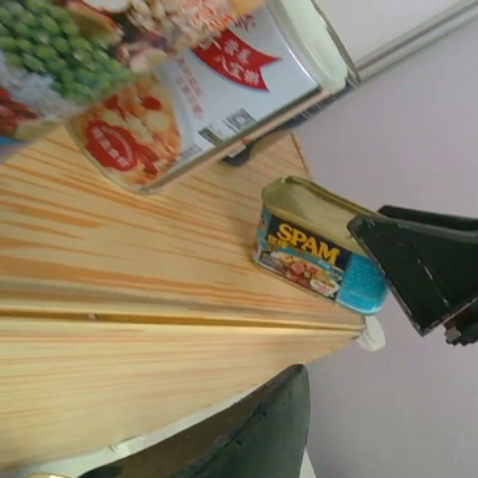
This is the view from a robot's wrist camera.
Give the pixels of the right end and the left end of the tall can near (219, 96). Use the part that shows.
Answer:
(337, 31) and (95, 165)
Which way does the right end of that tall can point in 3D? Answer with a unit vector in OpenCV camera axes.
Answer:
x=0.80, y=-0.42, z=-0.42
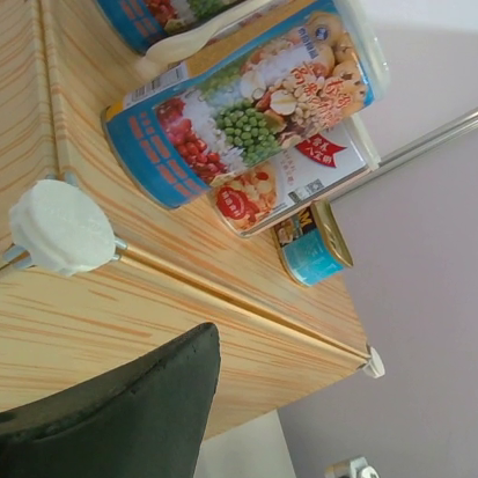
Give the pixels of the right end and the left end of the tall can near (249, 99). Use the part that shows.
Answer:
(375, 37) and (121, 164)
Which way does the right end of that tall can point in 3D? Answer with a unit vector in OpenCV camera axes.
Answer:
x=0.86, y=-0.43, z=-0.26
